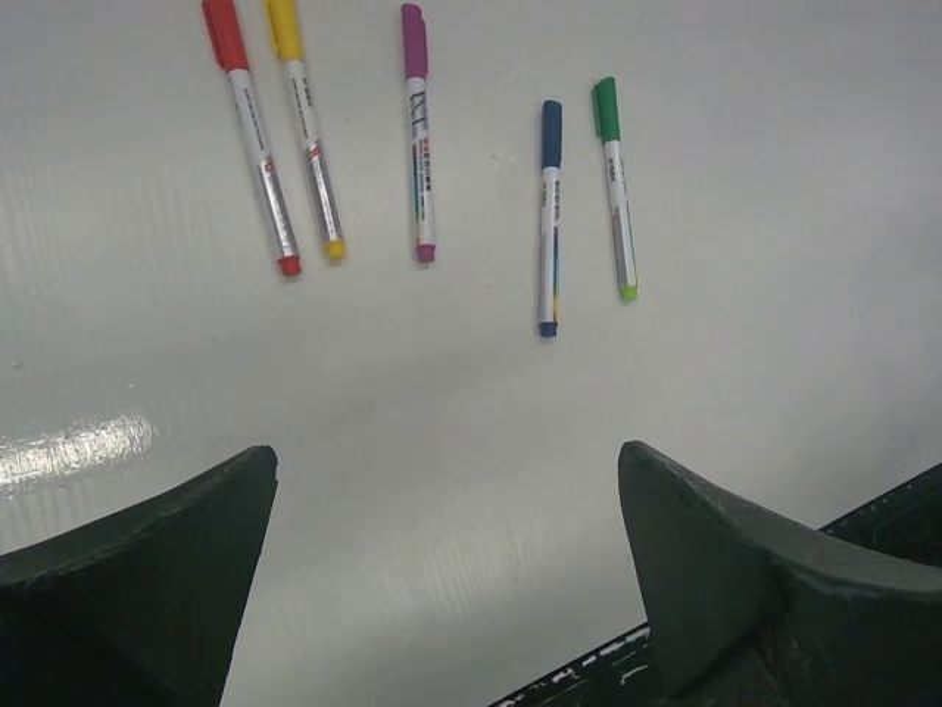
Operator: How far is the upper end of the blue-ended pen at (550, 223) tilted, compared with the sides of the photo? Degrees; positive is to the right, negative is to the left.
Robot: 1
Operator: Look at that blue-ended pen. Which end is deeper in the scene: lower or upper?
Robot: Upper
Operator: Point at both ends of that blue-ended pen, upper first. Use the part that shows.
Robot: (552, 100) and (548, 336)
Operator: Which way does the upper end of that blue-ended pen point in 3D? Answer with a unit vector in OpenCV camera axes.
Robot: (0.03, -0.99, 0.12)
